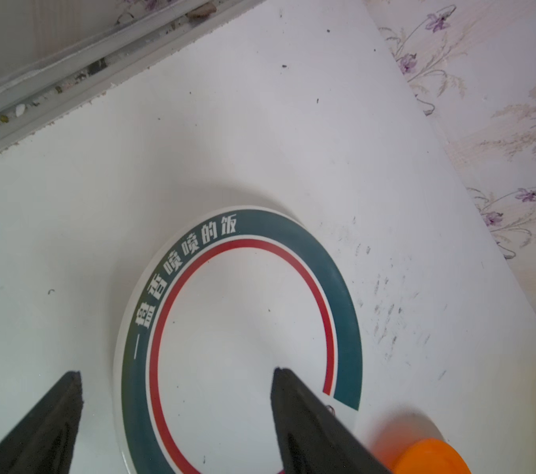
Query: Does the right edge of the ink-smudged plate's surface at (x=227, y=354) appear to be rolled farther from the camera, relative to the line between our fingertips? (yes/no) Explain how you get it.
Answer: Normal (right, down, forward): x=0.67, y=-0.16, z=-0.73
Line between the fingertips: x=0.94, y=-0.01, z=0.33
Result: yes
